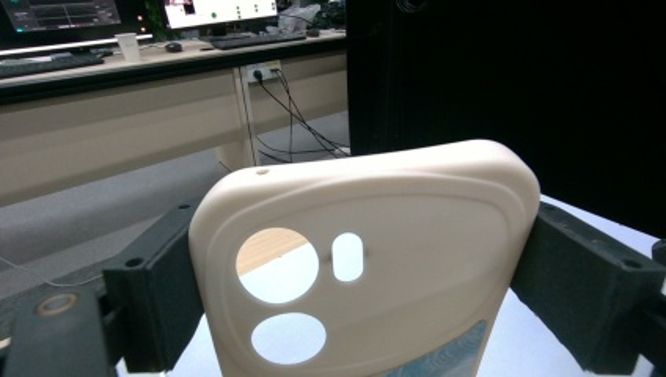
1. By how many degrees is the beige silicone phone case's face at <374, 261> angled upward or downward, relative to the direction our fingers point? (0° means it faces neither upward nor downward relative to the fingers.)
4° downward.
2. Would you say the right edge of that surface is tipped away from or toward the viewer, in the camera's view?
Away from the viewer.
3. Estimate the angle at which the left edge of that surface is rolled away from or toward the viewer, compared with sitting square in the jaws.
7° toward the viewer.
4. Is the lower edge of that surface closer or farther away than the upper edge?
Farther away.
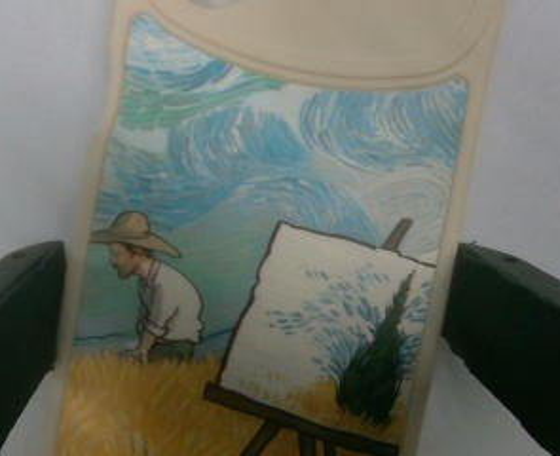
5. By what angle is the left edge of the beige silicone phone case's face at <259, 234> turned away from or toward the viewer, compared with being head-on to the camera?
8° toward the viewer.
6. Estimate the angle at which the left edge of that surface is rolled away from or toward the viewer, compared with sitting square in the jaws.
1° toward the viewer.
